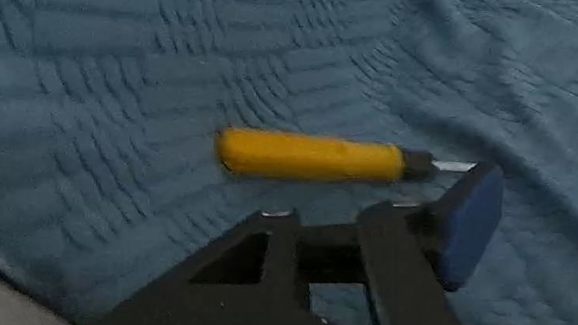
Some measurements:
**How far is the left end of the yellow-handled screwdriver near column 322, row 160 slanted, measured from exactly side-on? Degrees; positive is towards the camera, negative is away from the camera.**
16

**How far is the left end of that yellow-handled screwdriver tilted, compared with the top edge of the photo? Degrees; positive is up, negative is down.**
5

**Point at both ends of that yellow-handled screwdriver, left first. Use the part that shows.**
column 215, row 148 and column 431, row 168

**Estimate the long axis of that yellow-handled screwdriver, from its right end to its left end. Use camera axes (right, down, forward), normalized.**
(-0.98, -0.07, -0.21)

